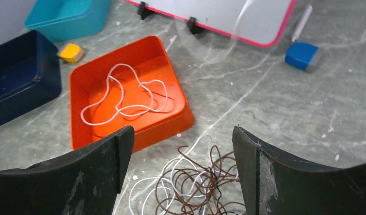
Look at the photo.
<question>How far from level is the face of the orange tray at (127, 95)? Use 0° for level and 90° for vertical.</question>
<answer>0°</answer>
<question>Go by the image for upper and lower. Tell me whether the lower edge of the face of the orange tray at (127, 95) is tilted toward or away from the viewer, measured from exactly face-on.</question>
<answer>toward</answer>
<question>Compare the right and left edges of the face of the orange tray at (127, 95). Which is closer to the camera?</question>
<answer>right</answer>
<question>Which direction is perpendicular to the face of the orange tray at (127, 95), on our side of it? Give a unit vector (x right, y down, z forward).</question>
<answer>[-0.23, -0.46, -0.86]</answer>
